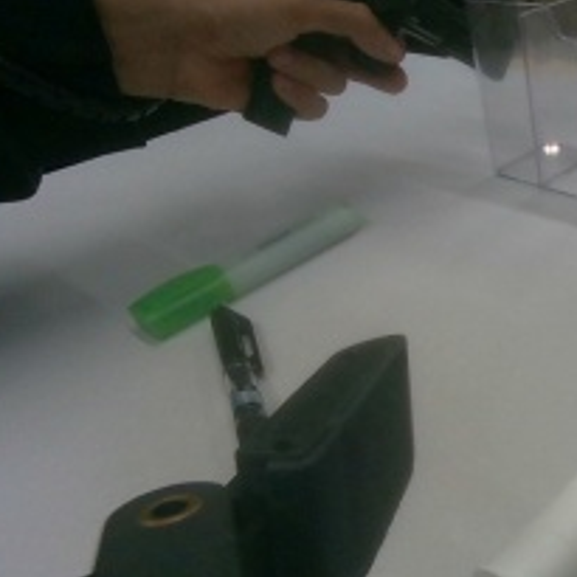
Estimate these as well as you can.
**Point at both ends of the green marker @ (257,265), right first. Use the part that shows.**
(362,214) and (138,324)

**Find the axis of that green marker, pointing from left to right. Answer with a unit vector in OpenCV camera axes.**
(0.82, -0.48, 0.32)

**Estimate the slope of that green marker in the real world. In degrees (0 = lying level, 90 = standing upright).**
1°.

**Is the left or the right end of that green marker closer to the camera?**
Left.

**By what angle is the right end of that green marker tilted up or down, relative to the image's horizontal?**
Up by 26°.

